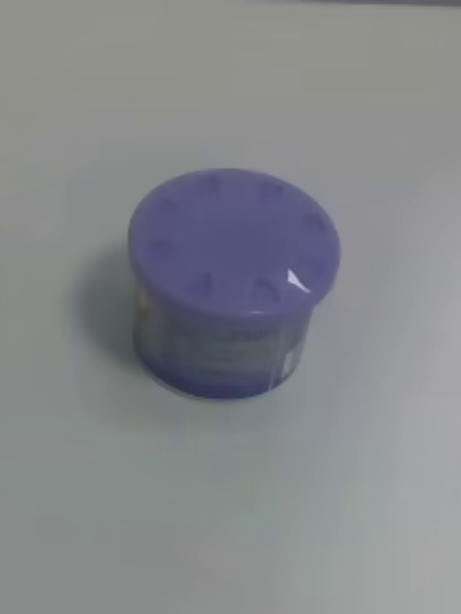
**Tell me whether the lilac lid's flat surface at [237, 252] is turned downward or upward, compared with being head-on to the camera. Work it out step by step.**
Normal (right, down, forward): (0.11, -0.69, -0.71)
Result: up

